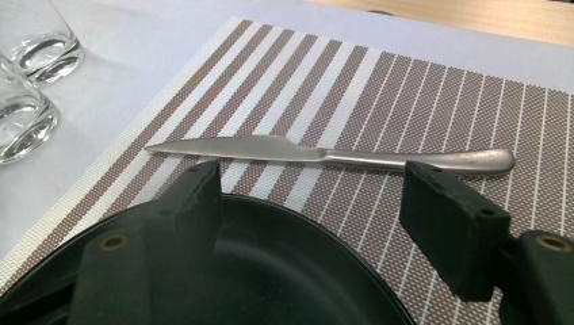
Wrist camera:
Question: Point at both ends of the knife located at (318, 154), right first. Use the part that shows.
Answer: (513, 169) and (145, 141)

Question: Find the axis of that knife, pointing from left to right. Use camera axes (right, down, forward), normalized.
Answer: x=0.98, y=0.08, z=-0.19

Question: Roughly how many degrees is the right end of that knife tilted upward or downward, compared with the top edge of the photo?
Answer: 4° downward

